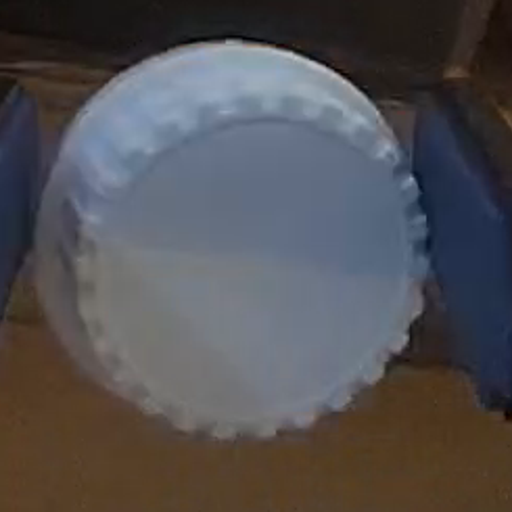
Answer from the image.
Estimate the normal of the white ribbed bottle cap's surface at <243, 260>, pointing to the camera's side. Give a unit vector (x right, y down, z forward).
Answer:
(0.10, 0.33, -0.94)
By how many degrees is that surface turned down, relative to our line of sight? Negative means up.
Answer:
20
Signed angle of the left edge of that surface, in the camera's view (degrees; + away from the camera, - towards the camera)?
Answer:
-6
